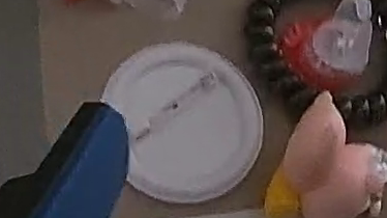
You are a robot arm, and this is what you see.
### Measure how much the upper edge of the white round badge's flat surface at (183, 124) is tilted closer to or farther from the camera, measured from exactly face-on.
15° farther

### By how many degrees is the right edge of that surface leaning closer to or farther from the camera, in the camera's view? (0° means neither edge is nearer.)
8° farther

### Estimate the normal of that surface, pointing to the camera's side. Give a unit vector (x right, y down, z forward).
[0.15, -0.27, -0.95]

